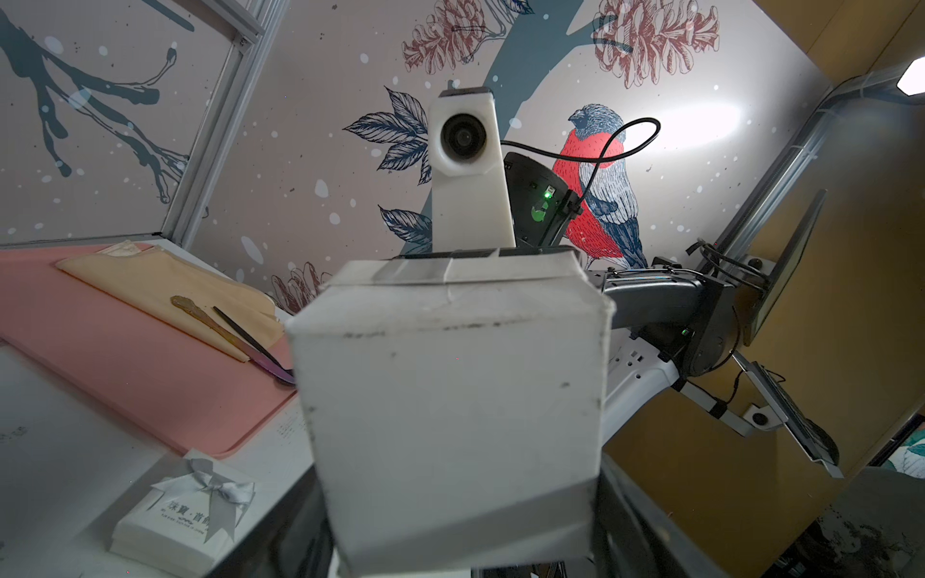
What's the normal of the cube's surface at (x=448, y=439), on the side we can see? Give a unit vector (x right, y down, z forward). x=0.06, y=0.31, z=-0.95
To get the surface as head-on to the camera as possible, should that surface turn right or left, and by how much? turn it left by 2 degrees
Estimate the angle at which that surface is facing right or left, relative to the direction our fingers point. right by 3 degrees
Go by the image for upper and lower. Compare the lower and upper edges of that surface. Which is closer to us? upper
